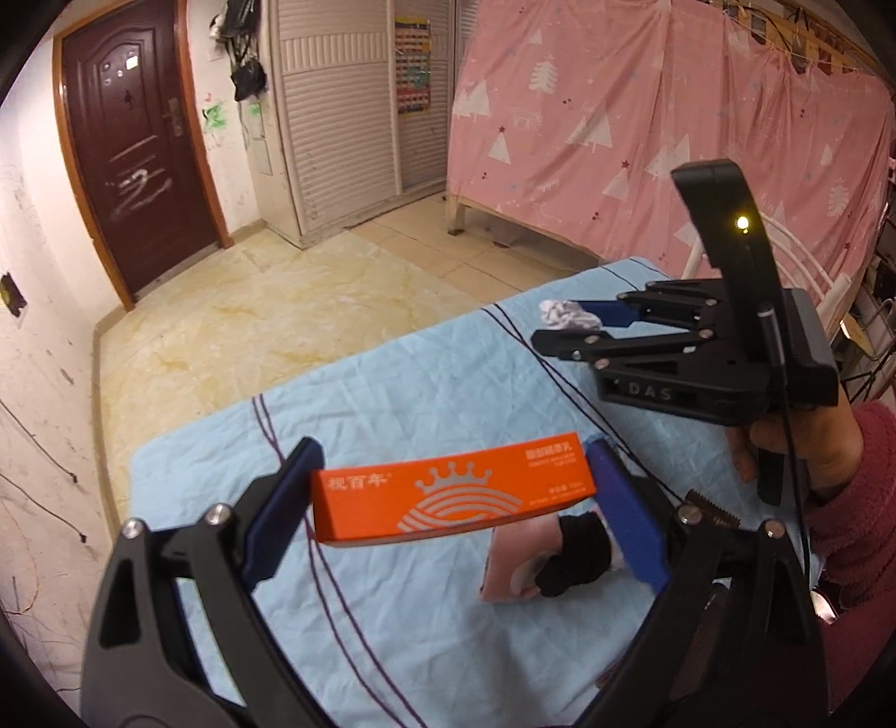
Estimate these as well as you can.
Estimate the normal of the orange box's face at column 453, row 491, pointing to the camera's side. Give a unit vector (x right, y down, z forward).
x=0.05, y=-0.56, z=-0.83
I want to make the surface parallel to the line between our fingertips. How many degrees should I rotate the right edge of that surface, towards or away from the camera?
turn it 3 degrees towards the camera
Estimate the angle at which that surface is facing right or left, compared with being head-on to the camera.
3 degrees right
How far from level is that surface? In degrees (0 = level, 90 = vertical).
8 degrees
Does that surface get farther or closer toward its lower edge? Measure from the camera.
closer
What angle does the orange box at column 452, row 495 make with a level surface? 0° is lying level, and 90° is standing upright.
0 degrees
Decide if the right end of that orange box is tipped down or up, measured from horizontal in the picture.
up
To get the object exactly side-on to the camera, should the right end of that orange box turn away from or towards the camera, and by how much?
turn it 6 degrees towards the camera
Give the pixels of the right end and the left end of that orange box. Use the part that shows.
column 589, row 463 and column 312, row 512
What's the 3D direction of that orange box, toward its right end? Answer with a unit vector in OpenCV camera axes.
x=0.98, y=-0.13, z=0.14
